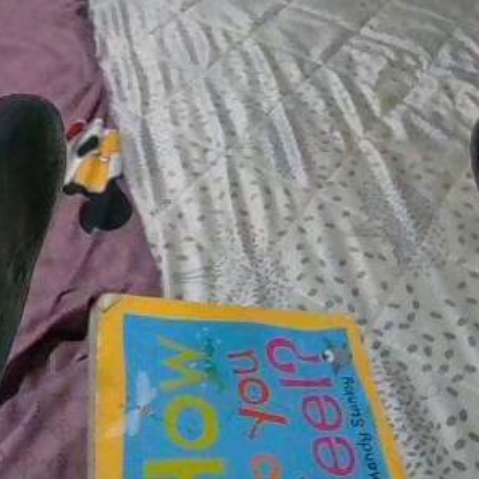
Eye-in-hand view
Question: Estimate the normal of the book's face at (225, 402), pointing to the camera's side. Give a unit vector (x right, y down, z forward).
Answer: (0.34, -0.62, -0.70)

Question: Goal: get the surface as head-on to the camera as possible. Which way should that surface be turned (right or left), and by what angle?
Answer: Turn it 22° left.

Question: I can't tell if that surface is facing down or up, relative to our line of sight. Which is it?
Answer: Up.

